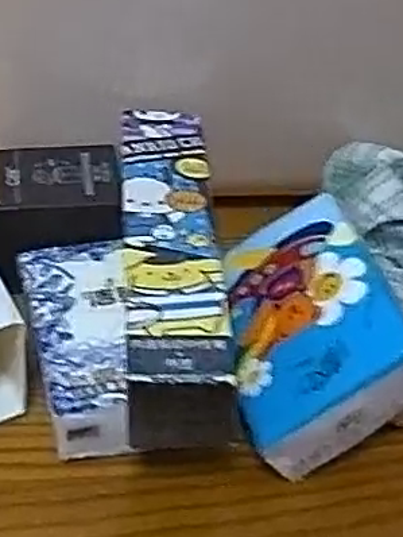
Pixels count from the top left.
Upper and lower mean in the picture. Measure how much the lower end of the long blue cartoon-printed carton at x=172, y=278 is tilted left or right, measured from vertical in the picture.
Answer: Right by 4°.
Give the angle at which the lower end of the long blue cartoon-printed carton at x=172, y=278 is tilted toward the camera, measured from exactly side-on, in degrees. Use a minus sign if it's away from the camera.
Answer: 51
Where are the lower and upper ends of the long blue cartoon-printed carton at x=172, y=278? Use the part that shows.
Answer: x=184, y=448 and x=159, y=108
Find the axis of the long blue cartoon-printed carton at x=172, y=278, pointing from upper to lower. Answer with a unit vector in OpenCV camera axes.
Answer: x=0.07, y=0.65, z=-0.76
